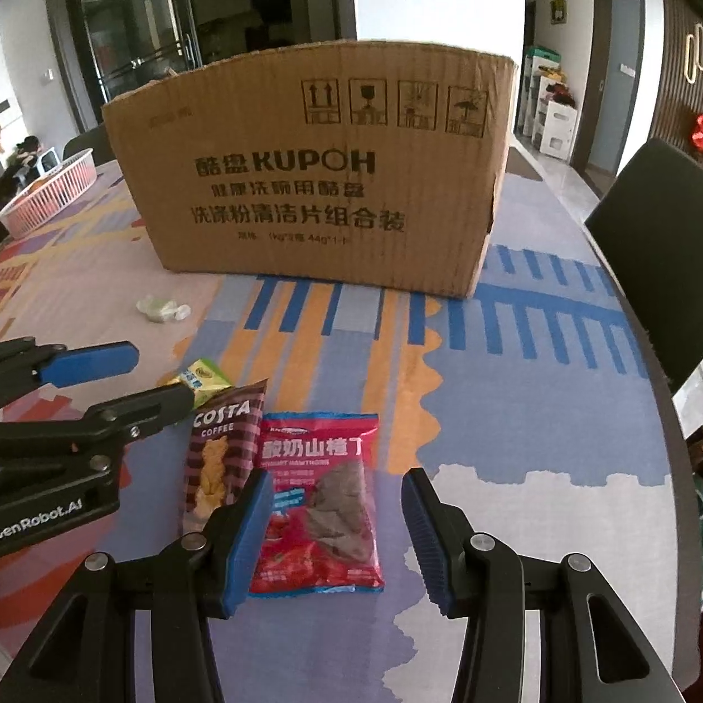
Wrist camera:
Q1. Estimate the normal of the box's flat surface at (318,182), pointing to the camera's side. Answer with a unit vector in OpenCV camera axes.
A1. (-0.23, 0.79, -0.57)

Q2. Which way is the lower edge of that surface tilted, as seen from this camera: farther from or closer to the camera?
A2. farther

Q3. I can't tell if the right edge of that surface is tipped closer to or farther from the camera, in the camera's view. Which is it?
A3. closer

